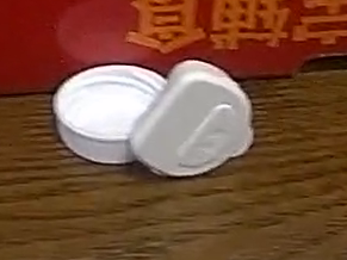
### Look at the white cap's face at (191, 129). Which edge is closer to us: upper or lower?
The upper edge

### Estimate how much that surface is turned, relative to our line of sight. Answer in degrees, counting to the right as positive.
22

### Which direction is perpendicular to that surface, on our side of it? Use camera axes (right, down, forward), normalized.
x=0.31, y=0.48, z=-0.82

